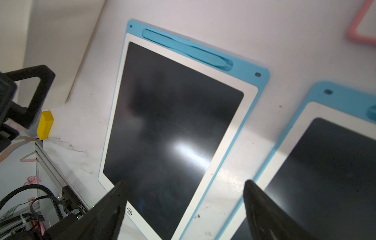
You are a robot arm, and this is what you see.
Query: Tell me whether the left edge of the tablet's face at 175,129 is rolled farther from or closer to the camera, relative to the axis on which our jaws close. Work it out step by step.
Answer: Normal (right, down, forward): (-0.43, 0.19, -0.88)
Line between the fingertips: (1.00, 0.01, 0.02)
Result: Farther
